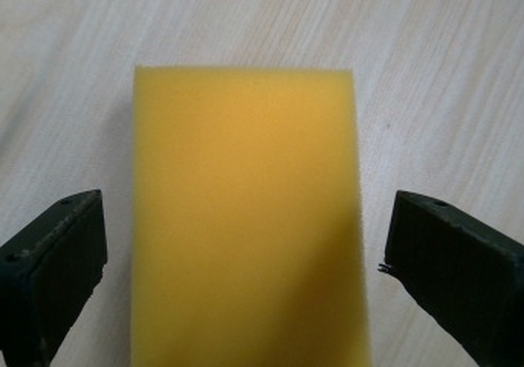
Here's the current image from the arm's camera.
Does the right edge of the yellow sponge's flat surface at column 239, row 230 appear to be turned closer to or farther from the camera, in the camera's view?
Farther from the camera.
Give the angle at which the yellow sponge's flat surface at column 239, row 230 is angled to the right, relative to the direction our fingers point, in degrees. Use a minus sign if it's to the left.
5
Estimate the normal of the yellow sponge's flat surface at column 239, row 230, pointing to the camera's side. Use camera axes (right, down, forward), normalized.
(0.22, -0.09, -0.97)
